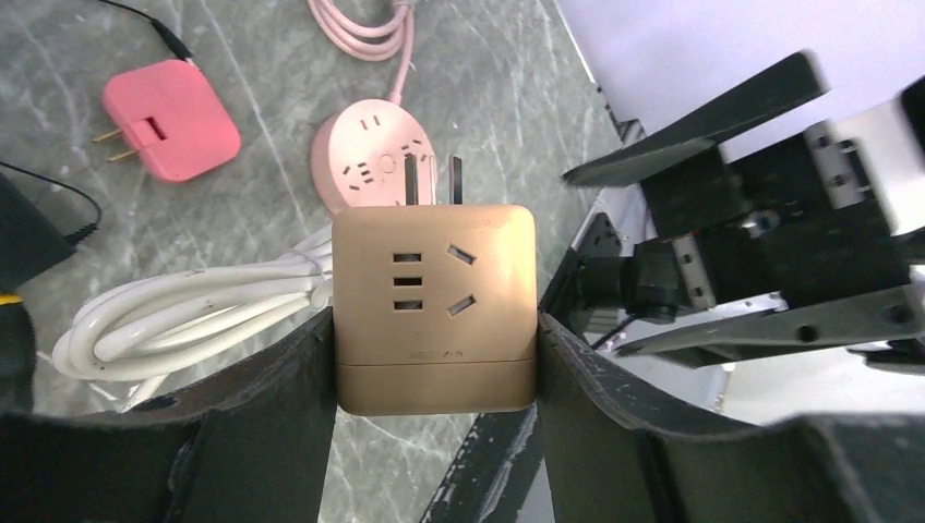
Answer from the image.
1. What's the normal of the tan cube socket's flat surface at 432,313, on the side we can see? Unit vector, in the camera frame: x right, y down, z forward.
(0.07, 0.11, -0.99)
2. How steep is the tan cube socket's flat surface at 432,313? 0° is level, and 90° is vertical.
40 degrees
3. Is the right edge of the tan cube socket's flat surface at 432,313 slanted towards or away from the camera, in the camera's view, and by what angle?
0 degrees
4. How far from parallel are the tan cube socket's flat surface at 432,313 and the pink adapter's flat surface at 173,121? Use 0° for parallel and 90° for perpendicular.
39 degrees
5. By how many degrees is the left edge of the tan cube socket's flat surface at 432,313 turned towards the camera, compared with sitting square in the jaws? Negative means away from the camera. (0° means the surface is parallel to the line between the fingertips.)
4
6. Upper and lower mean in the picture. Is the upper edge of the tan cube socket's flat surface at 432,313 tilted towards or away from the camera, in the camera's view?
towards the camera
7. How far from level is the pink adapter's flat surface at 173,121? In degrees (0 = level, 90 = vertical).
1 degree
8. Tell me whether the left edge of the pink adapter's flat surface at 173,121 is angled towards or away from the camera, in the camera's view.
towards the camera
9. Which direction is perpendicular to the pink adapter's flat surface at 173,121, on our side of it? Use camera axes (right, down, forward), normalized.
(0.68, -0.02, -0.74)
